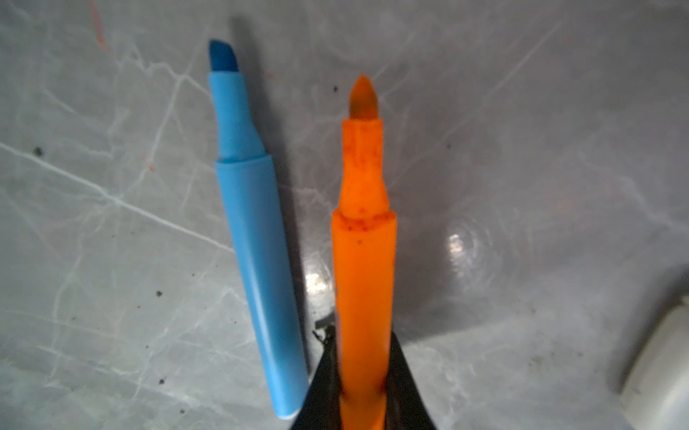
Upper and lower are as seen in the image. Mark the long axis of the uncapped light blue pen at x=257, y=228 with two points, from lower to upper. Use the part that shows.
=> x=297, y=414 and x=219, y=40
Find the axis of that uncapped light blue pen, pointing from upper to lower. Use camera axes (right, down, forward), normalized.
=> x=0.09, y=0.93, z=0.35
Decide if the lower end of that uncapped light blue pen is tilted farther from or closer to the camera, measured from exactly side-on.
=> farther
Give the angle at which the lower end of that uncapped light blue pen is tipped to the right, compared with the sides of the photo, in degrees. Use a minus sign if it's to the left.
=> 12
